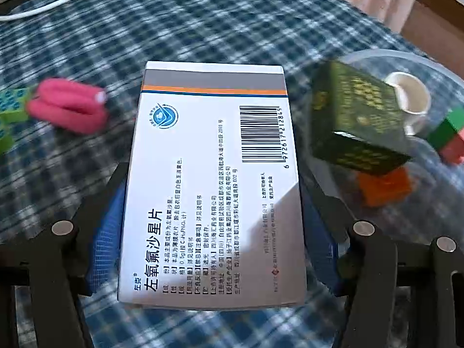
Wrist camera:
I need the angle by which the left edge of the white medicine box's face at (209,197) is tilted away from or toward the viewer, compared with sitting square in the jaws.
3° toward the viewer
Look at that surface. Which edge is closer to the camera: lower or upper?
the lower edge
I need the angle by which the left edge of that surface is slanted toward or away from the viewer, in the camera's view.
3° toward the viewer
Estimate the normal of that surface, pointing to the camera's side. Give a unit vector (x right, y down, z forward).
[0.12, -0.33, -0.93]
